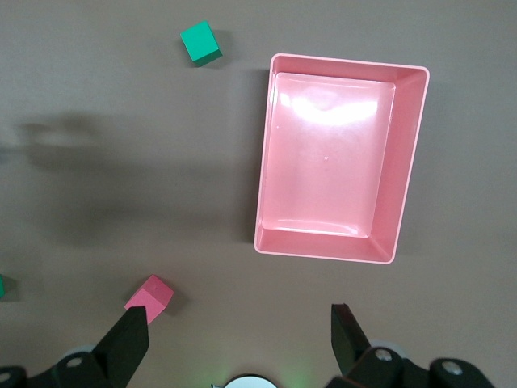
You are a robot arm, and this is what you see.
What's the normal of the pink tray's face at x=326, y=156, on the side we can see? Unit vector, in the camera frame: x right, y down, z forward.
x=-0.04, y=0.22, z=-0.97
